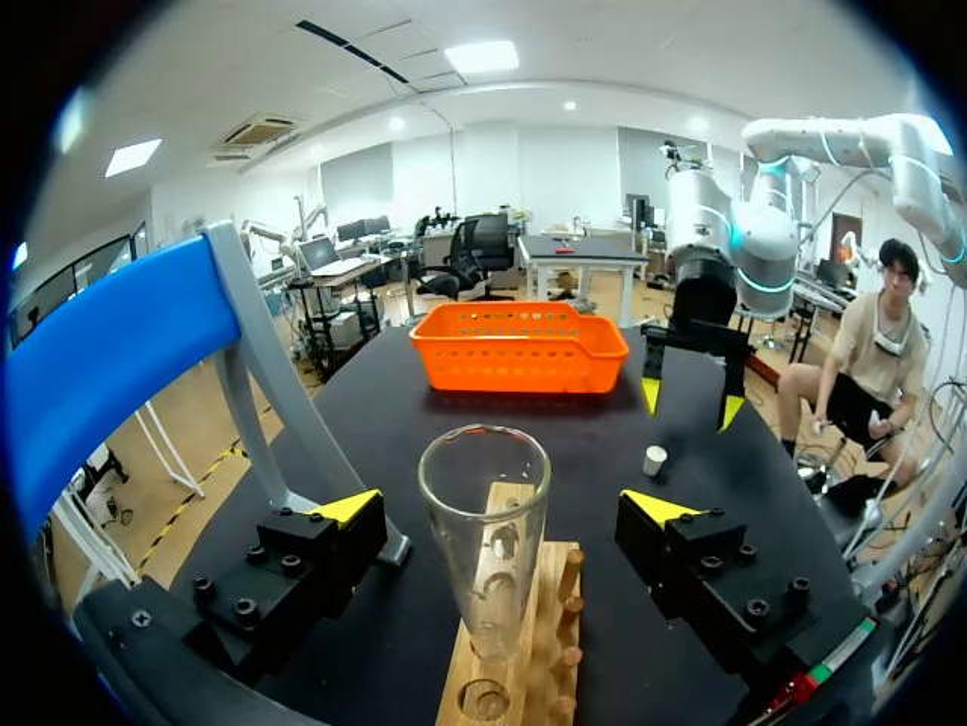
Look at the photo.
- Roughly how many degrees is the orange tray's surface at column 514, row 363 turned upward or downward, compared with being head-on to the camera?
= 38 degrees downward
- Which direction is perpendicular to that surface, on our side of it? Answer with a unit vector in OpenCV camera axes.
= x=-0.15, y=0.62, z=-0.77
